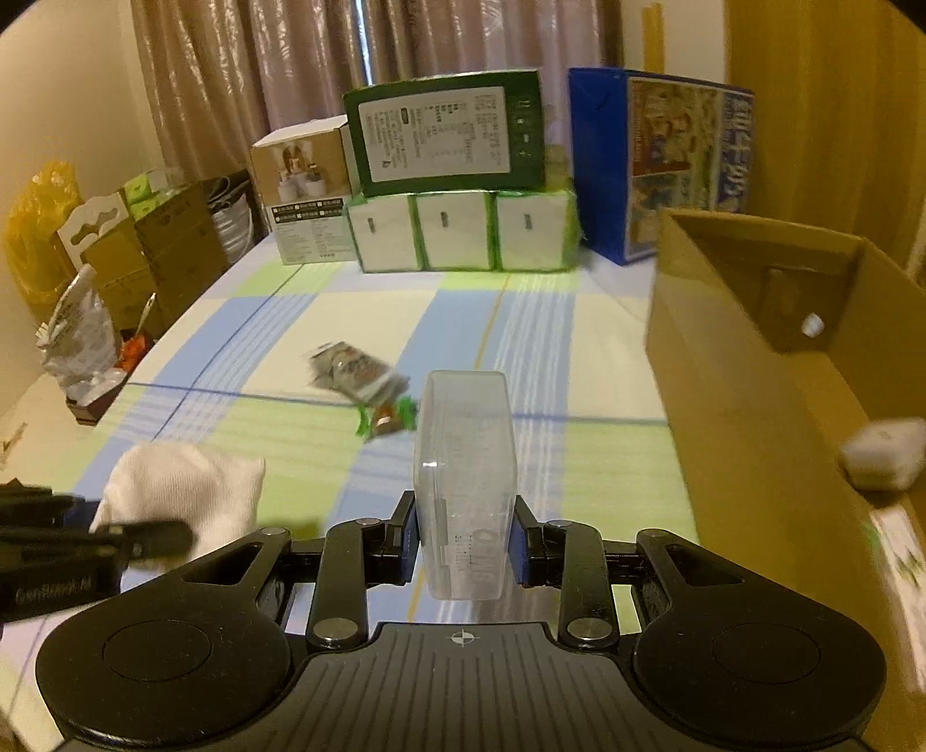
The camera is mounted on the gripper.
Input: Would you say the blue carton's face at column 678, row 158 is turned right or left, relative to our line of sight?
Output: Right.
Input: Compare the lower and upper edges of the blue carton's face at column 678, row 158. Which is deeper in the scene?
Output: Lower.
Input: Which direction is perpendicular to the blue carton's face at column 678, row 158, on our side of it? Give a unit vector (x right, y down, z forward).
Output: [0.44, 0.53, -0.72]
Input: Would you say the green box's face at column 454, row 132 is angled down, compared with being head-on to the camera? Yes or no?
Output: Yes.
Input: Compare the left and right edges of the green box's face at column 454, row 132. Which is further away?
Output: Left.
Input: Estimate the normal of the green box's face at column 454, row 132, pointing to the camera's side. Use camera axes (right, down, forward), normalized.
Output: [-0.19, 0.65, -0.73]
